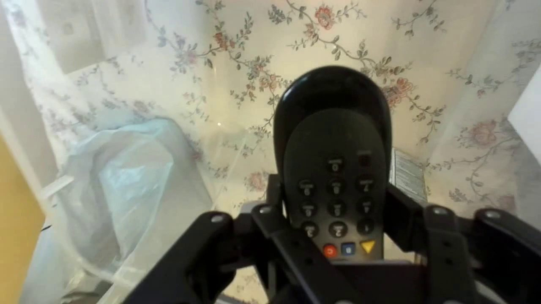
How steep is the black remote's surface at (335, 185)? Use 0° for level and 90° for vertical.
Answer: 22 deg
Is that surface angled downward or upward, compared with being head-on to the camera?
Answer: Down
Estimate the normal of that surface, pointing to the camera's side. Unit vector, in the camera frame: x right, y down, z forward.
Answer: [-0.09, 0.24, -0.97]
